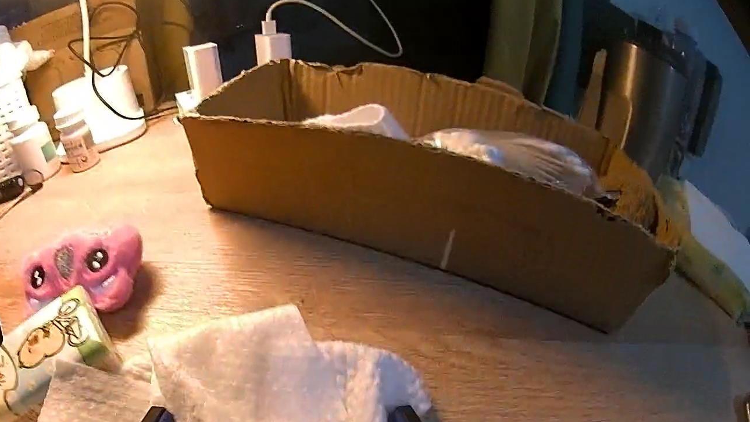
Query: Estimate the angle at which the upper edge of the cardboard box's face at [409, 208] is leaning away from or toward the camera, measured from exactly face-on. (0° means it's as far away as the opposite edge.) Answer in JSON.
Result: {"direction": "toward", "degrees": 42}
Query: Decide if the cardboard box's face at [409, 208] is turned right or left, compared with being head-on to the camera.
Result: Left.
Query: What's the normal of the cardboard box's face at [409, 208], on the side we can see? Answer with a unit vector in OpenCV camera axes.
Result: (-0.29, 0.66, -0.69)
